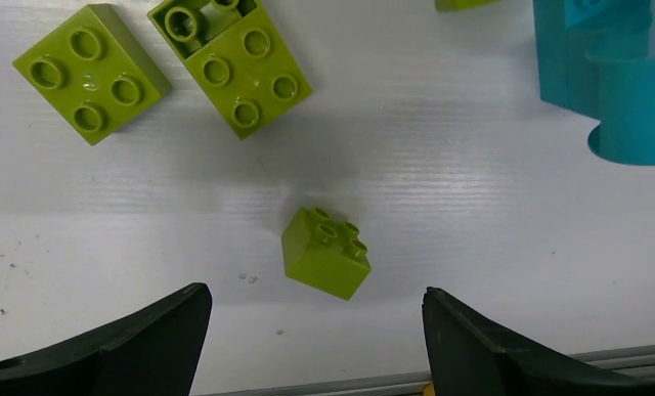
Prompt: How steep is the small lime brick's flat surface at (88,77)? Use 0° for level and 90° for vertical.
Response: 3°.

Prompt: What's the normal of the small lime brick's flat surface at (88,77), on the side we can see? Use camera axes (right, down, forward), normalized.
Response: (0.20, 0.39, -0.90)

